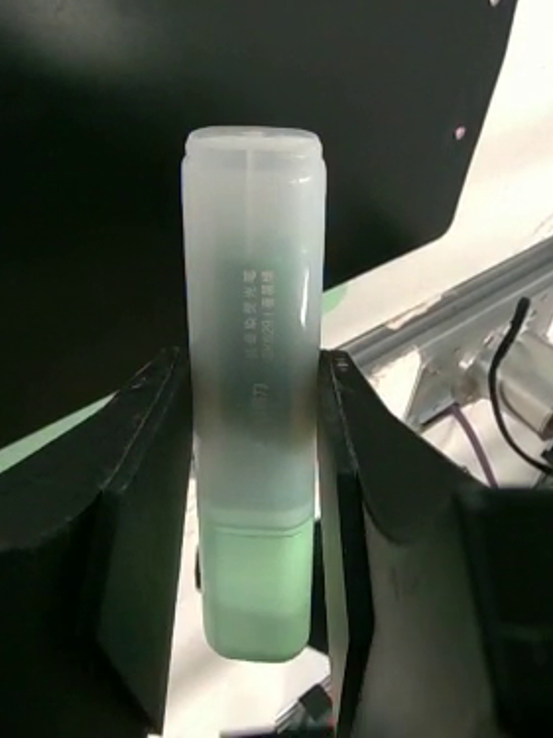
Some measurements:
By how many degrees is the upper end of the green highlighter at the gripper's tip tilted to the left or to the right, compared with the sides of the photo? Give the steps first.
Ends: upper (261, 127); lower (253, 662)
Result: 1 degree to the right.
